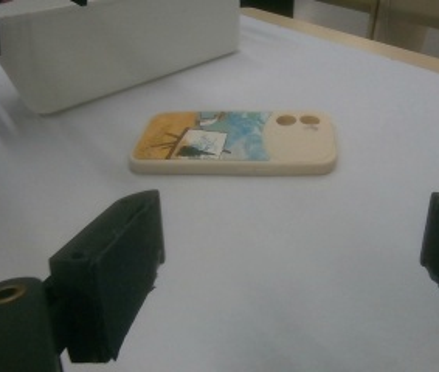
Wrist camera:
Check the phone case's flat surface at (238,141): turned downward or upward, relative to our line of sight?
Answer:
Up
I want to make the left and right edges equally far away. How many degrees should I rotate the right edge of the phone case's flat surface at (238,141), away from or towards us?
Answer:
Turn it 6° away from us
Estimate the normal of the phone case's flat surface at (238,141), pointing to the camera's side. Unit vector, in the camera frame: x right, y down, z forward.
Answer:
x=-0.11, y=-0.71, z=-0.70
